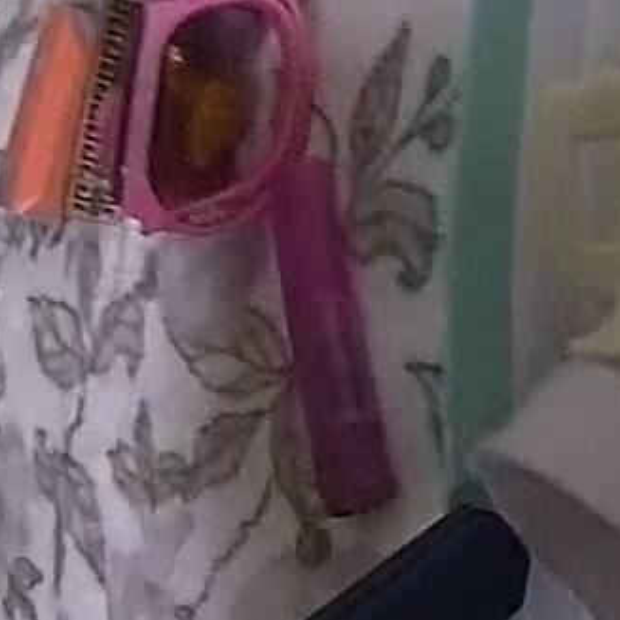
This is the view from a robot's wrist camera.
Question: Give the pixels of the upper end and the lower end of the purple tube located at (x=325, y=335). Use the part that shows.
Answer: (x=298, y=157) and (x=365, y=511)

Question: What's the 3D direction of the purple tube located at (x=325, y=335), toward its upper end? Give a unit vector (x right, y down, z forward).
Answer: x=-0.15, y=-0.88, z=0.46

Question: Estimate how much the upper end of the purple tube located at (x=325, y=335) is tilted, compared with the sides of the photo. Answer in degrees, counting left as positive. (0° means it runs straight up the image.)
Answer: 11

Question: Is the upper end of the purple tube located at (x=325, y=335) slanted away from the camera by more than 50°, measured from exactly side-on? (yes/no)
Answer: no

